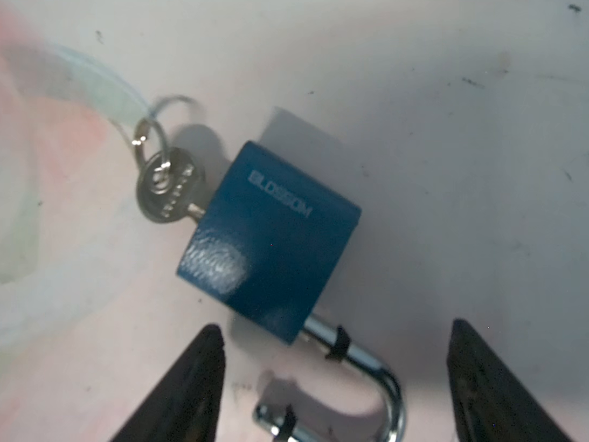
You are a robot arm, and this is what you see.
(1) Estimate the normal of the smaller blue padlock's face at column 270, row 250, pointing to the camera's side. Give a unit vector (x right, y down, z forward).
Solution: (-0.10, 0.19, -0.98)
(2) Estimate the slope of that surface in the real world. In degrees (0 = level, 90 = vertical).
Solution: 1°.
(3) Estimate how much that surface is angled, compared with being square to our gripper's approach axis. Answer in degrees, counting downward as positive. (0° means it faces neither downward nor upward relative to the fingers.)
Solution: -28
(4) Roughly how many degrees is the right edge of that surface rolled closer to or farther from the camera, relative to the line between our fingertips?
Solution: 1° closer.
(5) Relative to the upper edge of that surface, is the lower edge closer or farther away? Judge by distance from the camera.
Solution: Farther away.
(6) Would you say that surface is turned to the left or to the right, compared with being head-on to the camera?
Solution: Left.
